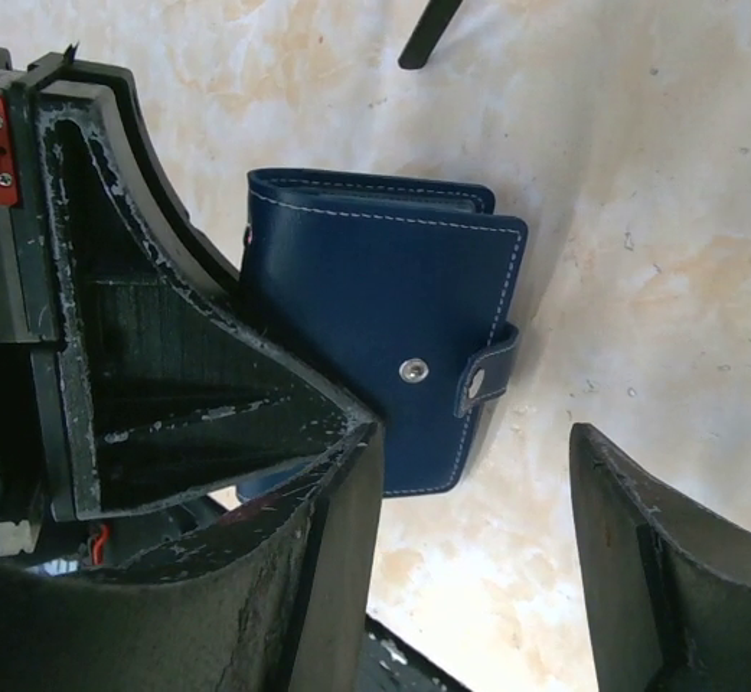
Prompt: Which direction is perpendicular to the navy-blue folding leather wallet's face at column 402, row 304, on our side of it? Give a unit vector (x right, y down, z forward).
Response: [0.18, 0.46, -0.87]

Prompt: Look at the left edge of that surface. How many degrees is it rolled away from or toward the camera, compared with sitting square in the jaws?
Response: 19 deg toward the camera

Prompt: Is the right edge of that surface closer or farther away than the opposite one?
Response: farther away

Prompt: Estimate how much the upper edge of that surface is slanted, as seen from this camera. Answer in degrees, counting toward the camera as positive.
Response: 24

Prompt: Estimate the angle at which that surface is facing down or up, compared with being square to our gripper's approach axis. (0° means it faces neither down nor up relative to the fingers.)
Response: 20 deg up

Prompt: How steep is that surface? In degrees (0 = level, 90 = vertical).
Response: 56 deg

